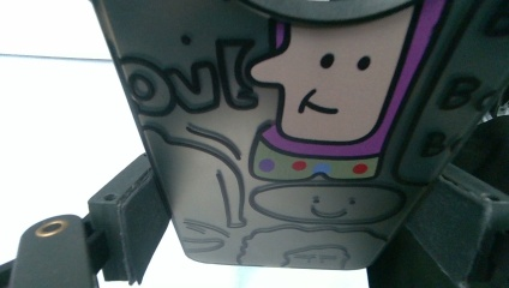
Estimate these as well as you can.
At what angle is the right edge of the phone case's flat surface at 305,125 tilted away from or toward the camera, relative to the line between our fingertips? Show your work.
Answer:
Normal (right, down, forward): x=-0.06, y=0.63, z=-0.77
Line between the fingertips: x=1.00, y=0.00, z=0.00
Result: 3 degrees toward
